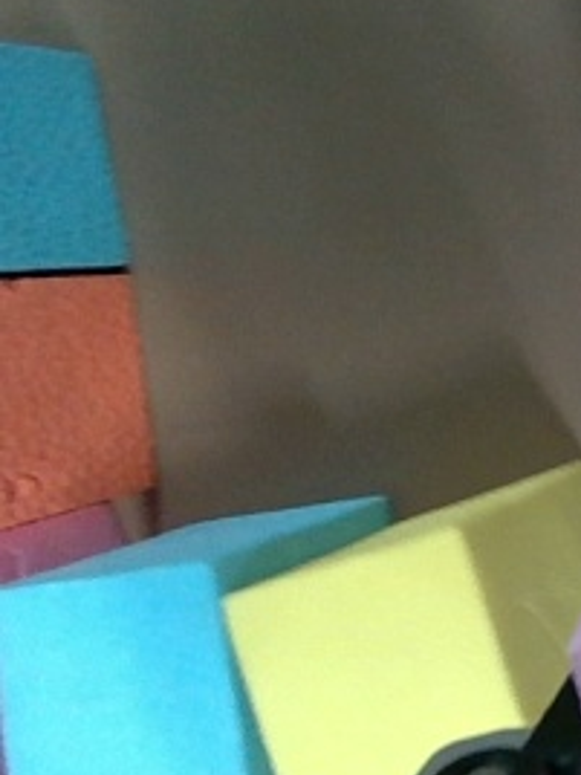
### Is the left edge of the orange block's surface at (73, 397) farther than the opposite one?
No

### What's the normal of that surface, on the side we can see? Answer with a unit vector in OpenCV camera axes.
[0.74, -0.11, -0.66]

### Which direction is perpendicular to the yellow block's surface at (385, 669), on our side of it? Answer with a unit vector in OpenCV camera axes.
[-0.63, 0.09, -0.77]

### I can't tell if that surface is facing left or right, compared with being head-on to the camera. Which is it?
Left

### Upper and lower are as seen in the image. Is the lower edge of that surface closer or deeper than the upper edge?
Deeper

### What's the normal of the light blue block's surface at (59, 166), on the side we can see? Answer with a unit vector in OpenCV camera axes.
[0.74, -0.18, -0.65]

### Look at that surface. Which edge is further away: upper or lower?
Upper

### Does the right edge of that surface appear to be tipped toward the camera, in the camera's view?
No

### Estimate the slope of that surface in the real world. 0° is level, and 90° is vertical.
89°

